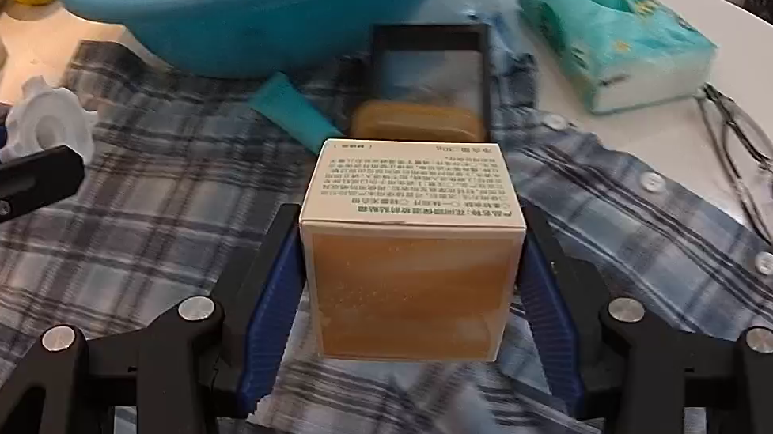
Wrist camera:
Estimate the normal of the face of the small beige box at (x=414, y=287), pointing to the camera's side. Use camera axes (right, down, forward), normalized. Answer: [-0.06, 0.58, -0.81]
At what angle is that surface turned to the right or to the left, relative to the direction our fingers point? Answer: To the left by 2°.
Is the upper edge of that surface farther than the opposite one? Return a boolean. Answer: False
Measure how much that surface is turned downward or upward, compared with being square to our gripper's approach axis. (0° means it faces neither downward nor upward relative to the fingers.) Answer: Downward by 6°.
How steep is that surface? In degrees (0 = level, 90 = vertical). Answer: 69°.
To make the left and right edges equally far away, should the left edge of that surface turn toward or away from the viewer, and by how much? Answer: Turn it toward the viewer by 1°.
